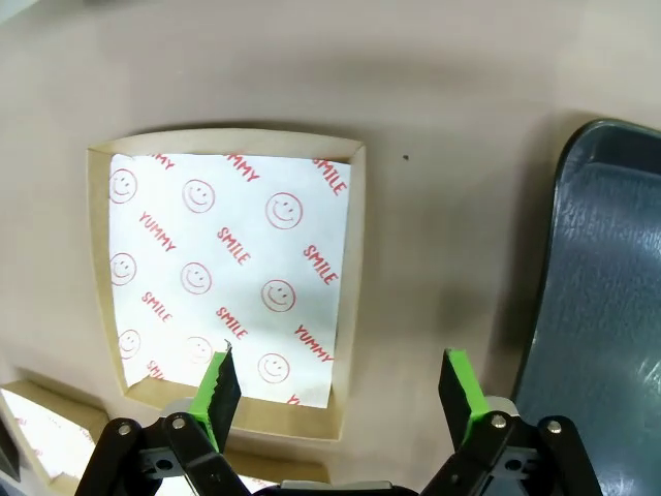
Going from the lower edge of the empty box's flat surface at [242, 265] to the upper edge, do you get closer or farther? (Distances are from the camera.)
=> closer
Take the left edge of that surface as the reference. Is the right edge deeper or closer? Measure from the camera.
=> closer
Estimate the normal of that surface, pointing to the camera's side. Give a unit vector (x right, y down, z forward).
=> x=-0.10, y=0.26, z=-0.96
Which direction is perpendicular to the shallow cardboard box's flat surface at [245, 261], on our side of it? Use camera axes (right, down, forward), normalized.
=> x=-0.10, y=0.25, z=-0.96
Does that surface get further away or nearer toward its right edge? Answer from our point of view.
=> nearer
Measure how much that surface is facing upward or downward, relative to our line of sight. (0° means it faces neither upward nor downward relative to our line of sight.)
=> 18 degrees down
